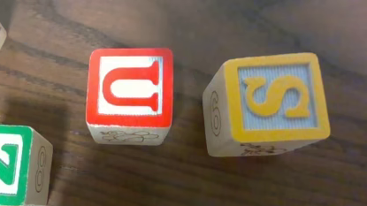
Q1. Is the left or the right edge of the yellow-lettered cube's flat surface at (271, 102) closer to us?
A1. left

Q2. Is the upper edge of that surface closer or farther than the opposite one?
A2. farther

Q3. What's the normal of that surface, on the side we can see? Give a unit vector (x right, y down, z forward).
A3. x=0.18, y=-0.34, z=-0.92

